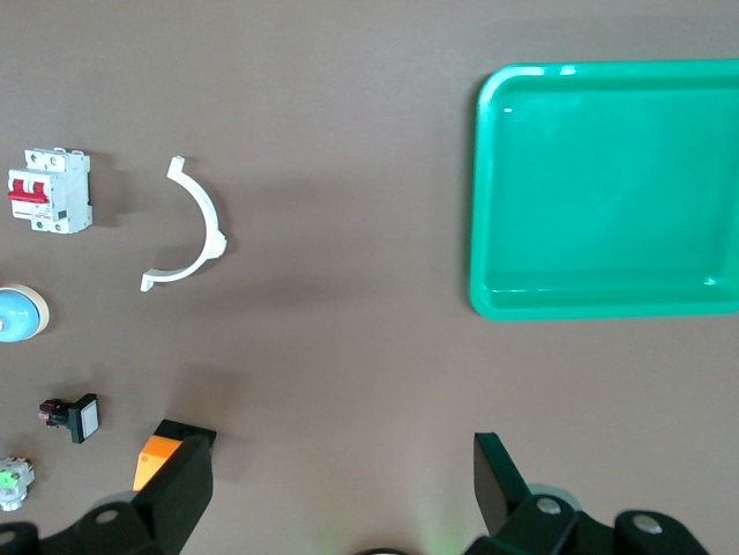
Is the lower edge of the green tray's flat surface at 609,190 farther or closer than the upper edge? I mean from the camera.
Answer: Farther
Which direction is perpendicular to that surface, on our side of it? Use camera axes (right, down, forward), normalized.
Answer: (0.01, 0.31, -0.95)
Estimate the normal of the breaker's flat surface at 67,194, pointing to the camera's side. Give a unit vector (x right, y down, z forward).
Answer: (0.99, 0.14, 0.01)
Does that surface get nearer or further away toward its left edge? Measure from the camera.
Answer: Nearer
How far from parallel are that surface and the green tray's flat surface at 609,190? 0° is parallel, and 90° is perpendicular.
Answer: 87°
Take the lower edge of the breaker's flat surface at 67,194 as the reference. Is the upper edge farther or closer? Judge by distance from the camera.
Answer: Closer
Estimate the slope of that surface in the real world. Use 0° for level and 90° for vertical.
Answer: 87°
